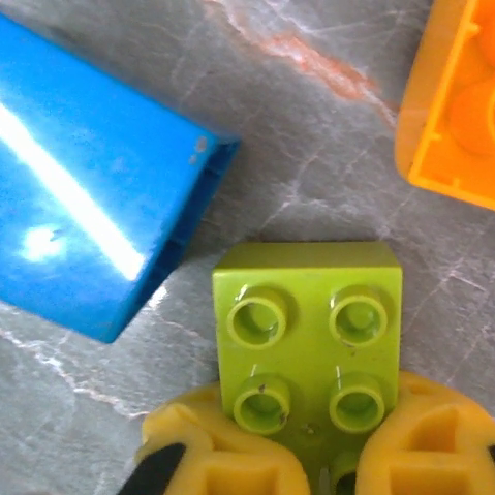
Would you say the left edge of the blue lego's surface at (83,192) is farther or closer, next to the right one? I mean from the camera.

Farther

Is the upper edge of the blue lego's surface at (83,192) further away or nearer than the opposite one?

Nearer

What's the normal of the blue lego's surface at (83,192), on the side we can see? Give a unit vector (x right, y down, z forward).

(-0.07, 0.25, -0.97)

